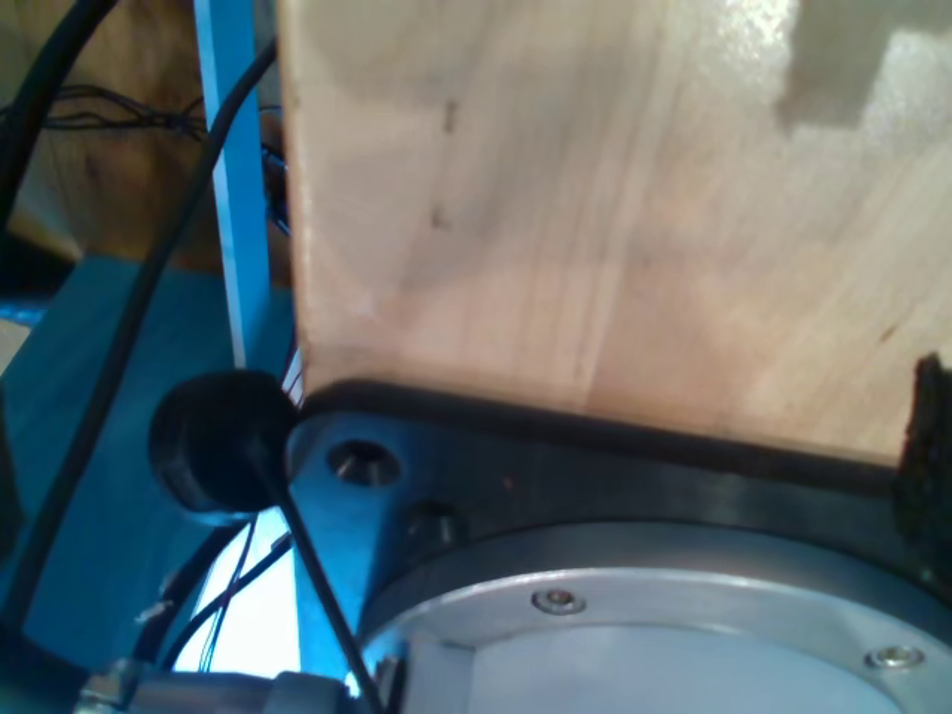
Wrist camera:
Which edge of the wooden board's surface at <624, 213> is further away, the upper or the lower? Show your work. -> Normal (right, down, forward): (-0.11, 0.70, -0.71)
Result: the lower edge
